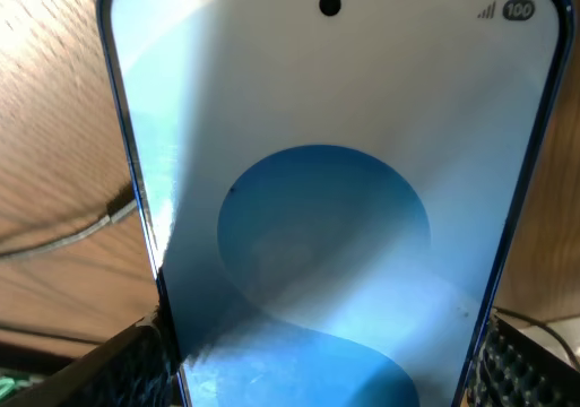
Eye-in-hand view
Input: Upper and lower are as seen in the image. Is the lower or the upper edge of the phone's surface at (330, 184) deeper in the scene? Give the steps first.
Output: Normal (right, down, forward): [-0.11, 0.42, -0.90]
Result: The lower edge
